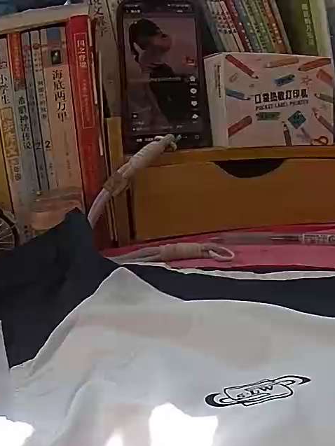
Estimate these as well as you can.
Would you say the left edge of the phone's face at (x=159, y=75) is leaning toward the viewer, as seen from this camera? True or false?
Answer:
true
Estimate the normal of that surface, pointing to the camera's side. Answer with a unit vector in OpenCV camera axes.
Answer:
(0.23, 0.01, -0.97)
